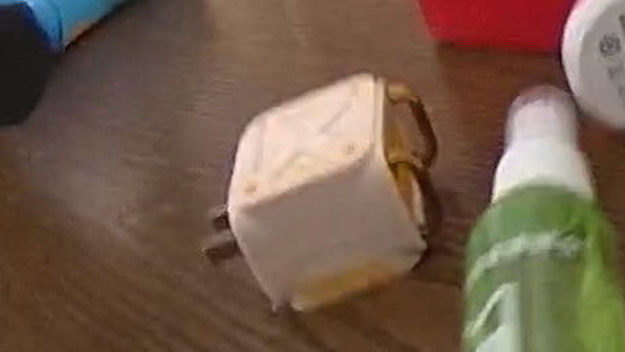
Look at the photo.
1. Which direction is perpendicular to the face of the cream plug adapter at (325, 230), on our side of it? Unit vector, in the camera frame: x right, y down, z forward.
[-0.10, 0.52, -0.85]
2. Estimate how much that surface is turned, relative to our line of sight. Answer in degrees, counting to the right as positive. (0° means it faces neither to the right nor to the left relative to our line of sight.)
-5
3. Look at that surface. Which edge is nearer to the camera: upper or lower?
upper
